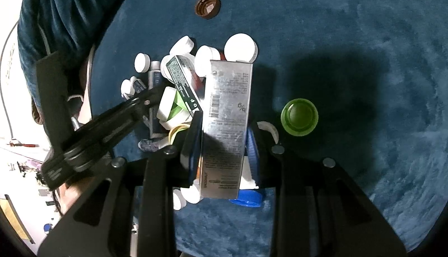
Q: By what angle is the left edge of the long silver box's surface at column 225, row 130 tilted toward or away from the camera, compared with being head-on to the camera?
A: 2 degrees away from the camera.
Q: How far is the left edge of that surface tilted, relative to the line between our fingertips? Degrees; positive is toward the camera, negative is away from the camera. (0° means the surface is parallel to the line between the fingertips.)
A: -3
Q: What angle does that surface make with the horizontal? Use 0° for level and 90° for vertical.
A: 27 degrees.
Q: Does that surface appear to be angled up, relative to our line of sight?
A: No.
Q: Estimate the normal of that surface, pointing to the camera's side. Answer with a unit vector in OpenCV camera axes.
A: [-0.04, 0.23, -0.97]
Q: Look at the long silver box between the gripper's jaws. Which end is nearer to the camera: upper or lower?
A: The upper end.
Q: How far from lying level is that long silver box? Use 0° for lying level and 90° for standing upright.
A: 2 degrees.
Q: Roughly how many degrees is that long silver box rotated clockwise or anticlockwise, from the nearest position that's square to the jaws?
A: 4 degrees clockwise.
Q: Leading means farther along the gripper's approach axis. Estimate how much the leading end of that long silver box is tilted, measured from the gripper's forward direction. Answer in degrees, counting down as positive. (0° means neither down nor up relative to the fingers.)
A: -73
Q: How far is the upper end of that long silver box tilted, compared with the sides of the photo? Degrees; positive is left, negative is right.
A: -5
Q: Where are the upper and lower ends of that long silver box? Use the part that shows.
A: column 229, row 61 and column 218, row 199
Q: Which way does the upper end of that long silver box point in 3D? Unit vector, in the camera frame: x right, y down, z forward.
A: [0.08, -0.97, -0.23]
